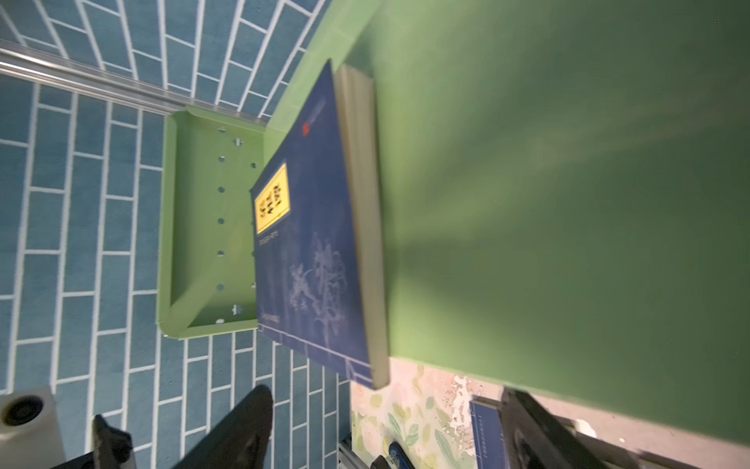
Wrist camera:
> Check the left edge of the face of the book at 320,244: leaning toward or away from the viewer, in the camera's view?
Away
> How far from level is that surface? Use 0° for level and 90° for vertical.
4 degrees
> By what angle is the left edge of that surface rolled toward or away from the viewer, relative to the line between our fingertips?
53 degrees away
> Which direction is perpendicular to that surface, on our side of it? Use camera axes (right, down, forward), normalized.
[-0.80, 0.02, -0.59]
